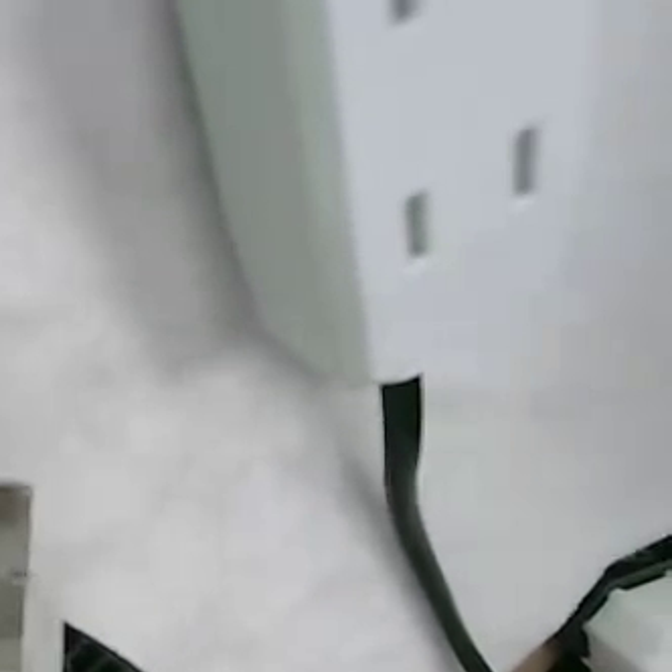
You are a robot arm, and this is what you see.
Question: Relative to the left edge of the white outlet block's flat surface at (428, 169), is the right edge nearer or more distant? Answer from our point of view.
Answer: more distant

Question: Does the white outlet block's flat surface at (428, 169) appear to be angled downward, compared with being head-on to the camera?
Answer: yes

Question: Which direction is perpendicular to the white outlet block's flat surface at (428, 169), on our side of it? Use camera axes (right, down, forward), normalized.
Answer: x=0.59, y=0.48, z=-0.65

